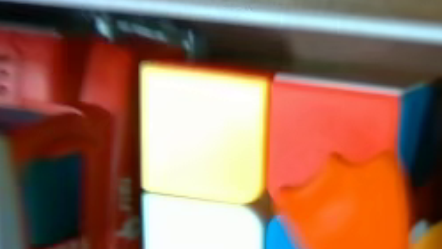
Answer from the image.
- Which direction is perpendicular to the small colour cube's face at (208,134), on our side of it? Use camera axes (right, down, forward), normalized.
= [-0.44, 0.17, -0.88]
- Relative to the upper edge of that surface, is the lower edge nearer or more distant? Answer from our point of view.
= more distant
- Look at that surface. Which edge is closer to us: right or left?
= right
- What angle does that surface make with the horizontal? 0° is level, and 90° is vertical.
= 3°
